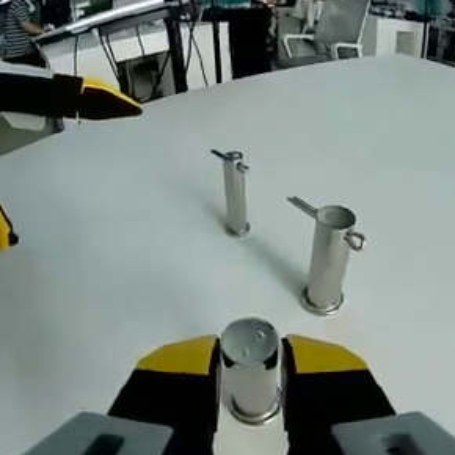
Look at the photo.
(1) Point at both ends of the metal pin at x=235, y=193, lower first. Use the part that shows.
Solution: x=237, y=236 and x=232, y=149
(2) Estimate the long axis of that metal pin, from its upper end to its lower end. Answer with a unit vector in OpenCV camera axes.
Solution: x=0.06, y=0.77, z=0.63
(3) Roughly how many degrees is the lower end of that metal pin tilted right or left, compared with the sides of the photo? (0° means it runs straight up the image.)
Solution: 3° right
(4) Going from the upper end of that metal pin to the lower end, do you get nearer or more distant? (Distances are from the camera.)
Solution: more distant
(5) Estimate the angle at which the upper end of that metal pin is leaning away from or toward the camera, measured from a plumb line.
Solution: 1° toward the camera
